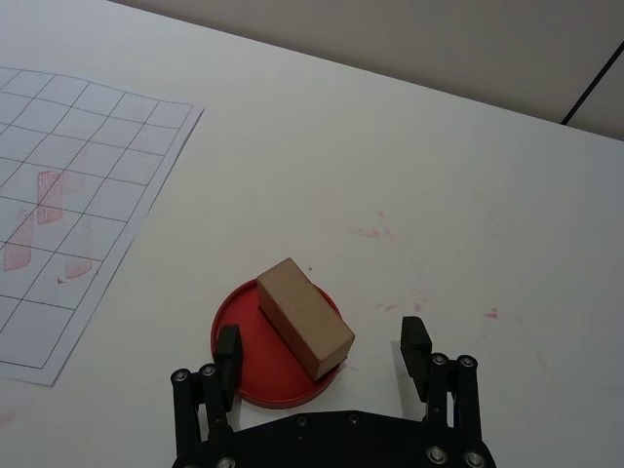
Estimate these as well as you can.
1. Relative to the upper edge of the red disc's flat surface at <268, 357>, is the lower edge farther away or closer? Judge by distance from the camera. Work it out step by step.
Normal (right, down, forward): [0.10, -0.60, -0.79]
Result: closer
